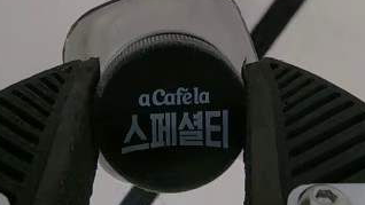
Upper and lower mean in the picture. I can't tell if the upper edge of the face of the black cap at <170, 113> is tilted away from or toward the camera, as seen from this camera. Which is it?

toward

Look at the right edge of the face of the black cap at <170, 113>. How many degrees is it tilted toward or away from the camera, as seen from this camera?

0°

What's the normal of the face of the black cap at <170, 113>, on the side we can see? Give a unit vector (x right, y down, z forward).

[0.02, 0.25, -0.97]

